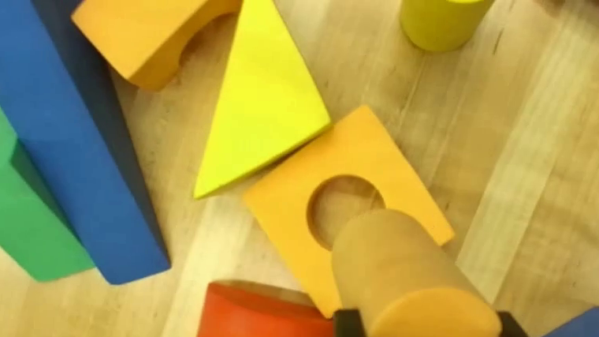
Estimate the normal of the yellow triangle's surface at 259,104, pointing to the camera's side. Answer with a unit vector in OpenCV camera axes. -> x=-0.14, y=-0.05, z=-0.99
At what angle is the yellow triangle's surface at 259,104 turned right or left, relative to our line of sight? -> 12 deg left
